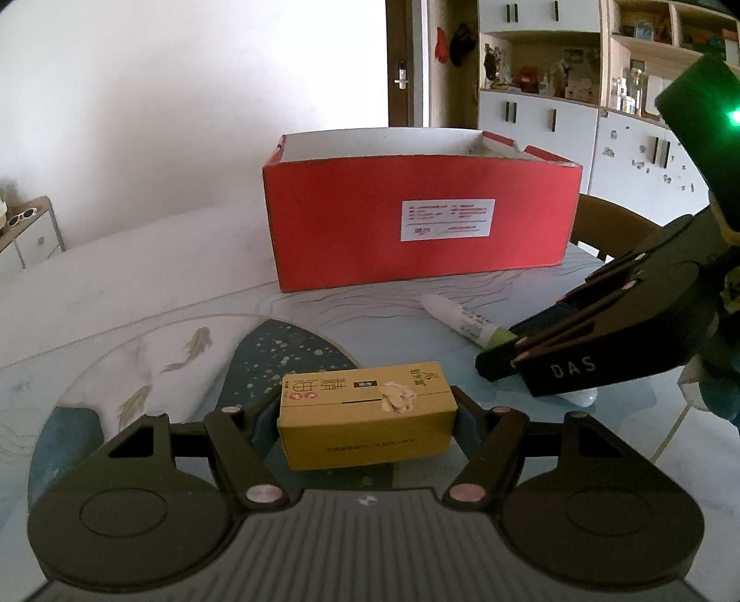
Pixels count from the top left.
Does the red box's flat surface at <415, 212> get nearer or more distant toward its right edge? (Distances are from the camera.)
more distant
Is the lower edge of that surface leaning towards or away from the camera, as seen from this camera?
away from the camera
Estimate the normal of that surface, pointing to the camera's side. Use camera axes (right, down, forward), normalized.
x=0.17, y=0.60, z=-0.78
